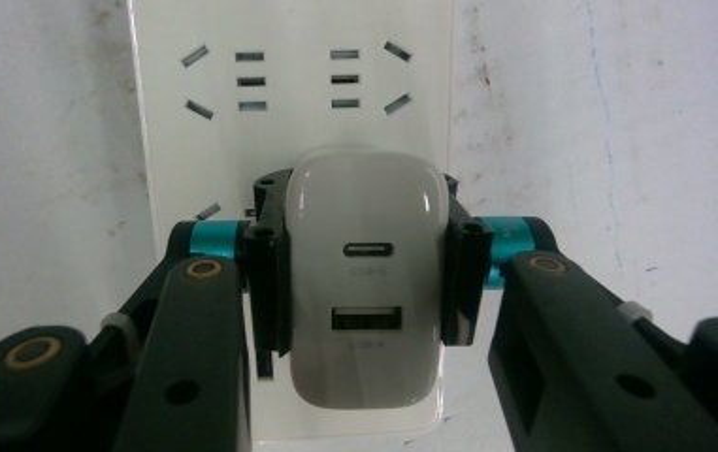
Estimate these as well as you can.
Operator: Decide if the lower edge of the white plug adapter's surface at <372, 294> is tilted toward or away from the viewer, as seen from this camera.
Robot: away from the viewer
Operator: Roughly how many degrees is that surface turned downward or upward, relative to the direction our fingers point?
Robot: upward by 7°
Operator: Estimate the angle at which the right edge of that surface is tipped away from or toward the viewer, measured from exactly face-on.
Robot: away from the viewer by 8°
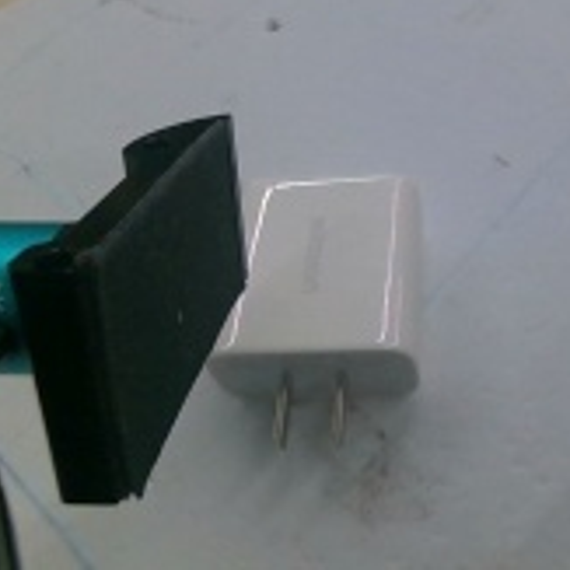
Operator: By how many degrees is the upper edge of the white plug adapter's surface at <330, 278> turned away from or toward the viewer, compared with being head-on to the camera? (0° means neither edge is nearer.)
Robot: away from the viewer by 31°
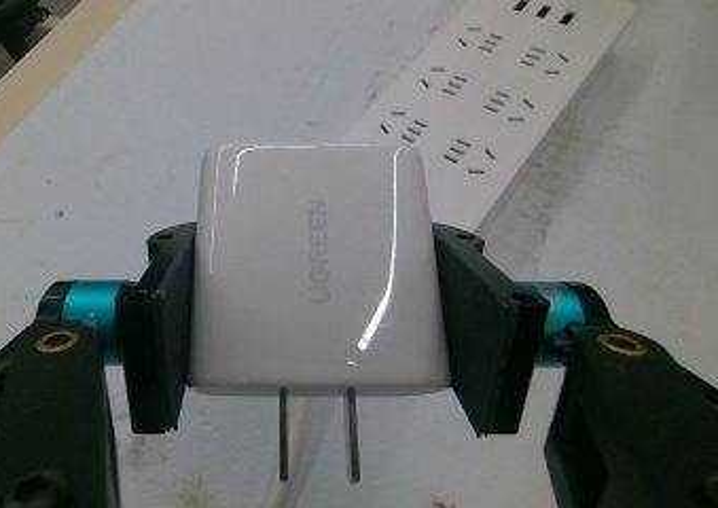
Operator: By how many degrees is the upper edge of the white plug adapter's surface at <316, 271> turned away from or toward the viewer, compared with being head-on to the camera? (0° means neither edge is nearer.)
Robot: away from the viewer by 19°
